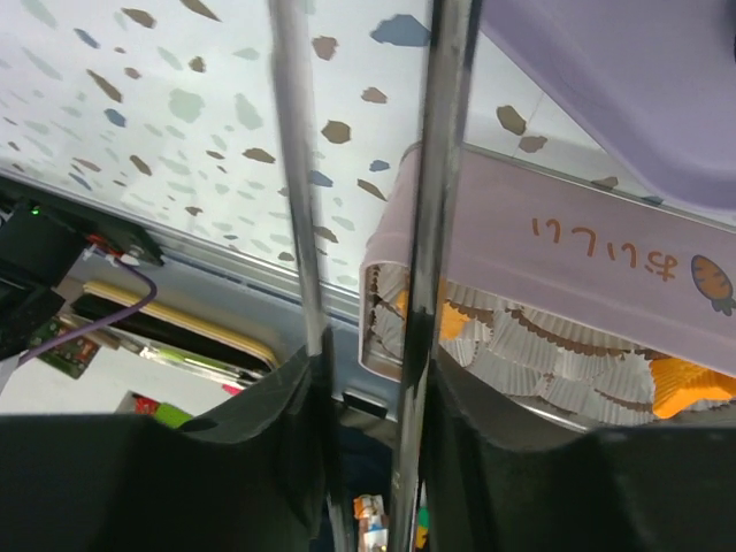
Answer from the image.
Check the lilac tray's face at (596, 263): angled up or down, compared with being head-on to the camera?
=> Up
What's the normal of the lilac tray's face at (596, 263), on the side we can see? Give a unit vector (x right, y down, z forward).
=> x=0.01, y=-0.41, z=-0.91
